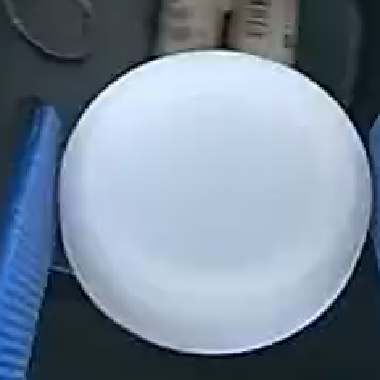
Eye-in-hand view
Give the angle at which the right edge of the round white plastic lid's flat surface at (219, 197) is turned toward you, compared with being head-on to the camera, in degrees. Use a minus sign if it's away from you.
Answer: -5
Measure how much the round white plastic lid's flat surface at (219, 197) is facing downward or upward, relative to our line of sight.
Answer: 19 deg up
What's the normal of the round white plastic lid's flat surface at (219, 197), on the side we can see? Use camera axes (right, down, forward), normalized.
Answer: x=0.05, y=-0.33, z=-0.94
